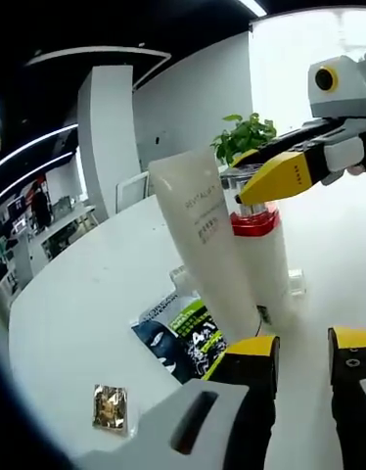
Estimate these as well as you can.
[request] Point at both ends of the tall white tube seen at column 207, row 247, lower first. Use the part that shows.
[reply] column 248, row 338 and column 180, row 151
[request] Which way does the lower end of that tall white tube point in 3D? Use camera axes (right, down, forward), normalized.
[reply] (0.35, 0.88, 0.31)
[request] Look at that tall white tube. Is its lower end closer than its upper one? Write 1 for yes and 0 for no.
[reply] 0
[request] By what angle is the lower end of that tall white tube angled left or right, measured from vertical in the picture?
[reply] right by 20°
